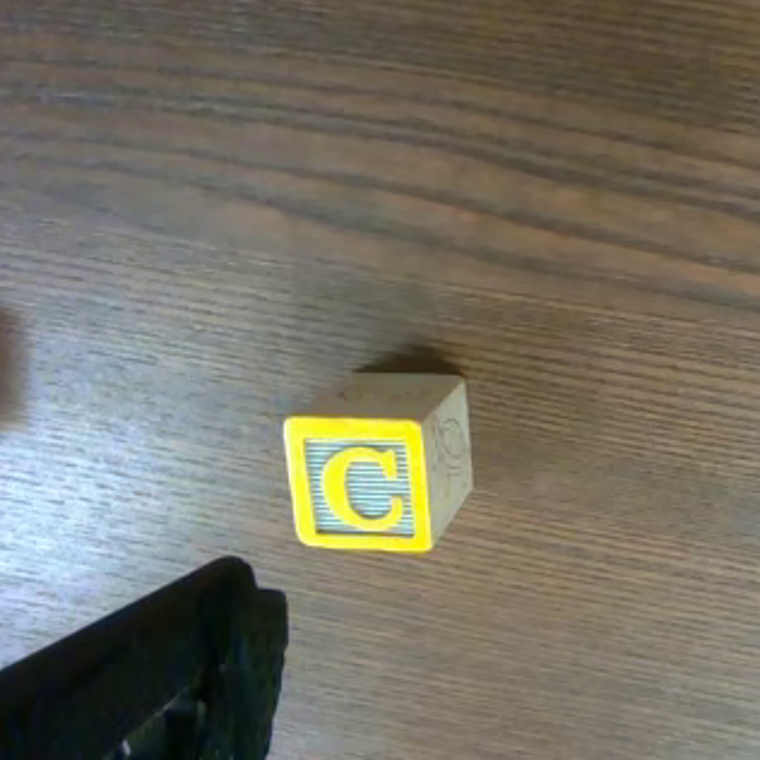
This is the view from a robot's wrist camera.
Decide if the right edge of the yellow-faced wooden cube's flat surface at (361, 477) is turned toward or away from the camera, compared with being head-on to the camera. toward the camera
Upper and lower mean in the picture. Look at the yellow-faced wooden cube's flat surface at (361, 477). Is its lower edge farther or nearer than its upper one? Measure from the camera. farther
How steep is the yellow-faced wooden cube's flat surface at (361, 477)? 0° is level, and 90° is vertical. 1°
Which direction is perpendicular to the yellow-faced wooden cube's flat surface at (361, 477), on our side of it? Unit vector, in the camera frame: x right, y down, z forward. (-0.38, 0.34, -0.86)
